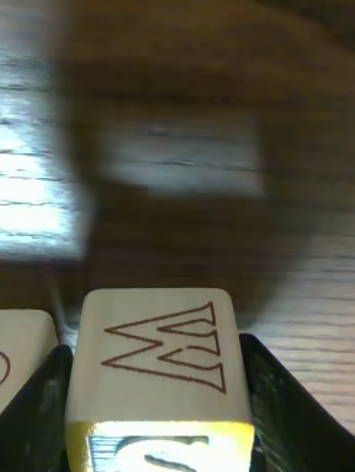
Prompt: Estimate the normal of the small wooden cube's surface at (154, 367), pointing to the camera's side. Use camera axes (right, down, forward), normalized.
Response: (0.01, -0.78, -0.63)

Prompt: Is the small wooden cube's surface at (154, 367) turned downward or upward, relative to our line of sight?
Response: upward

